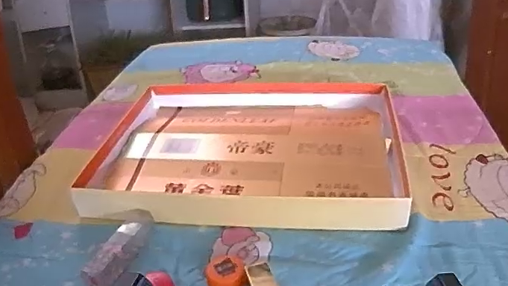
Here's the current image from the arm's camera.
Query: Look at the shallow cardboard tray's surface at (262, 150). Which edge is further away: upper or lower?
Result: the upper edge
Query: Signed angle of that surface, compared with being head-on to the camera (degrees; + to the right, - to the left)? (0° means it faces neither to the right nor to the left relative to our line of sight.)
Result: -8
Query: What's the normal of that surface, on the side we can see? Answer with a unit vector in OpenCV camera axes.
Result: (-0.08, -0.85, -0.52)
